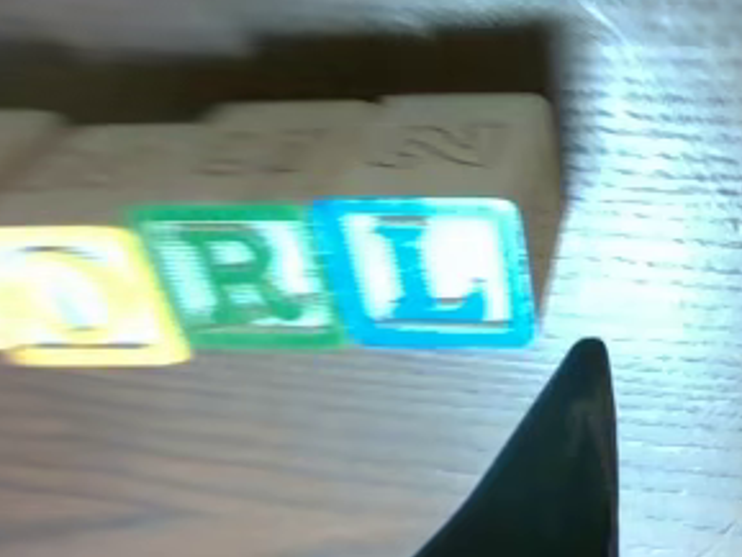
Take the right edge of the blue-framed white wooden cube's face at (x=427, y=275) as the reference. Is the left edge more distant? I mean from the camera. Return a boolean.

True

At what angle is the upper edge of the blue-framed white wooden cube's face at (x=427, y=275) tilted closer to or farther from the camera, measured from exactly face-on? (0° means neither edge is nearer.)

41° closer

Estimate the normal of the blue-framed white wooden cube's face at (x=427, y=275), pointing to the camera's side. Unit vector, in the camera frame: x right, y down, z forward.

[-0.30, 0.63, -0.71]

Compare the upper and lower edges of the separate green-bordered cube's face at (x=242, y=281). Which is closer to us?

Upper

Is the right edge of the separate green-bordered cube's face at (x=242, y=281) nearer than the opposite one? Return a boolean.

True

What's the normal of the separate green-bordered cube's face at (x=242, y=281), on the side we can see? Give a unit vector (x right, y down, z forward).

[-0.31, 0.64, -0.70]

